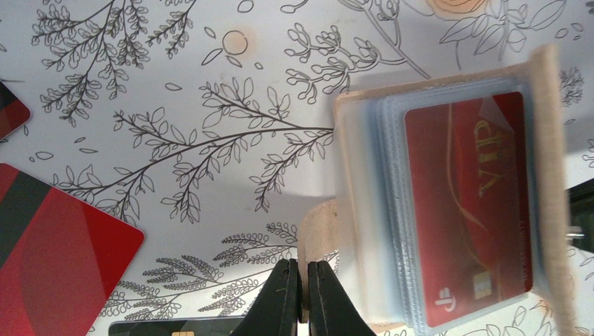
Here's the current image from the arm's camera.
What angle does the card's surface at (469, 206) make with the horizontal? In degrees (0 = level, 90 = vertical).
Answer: 3 deg
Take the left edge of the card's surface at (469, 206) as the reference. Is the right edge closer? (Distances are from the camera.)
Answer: no
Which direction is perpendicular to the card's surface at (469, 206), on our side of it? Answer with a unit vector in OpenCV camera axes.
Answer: (0.21, 0.06, -0.98)
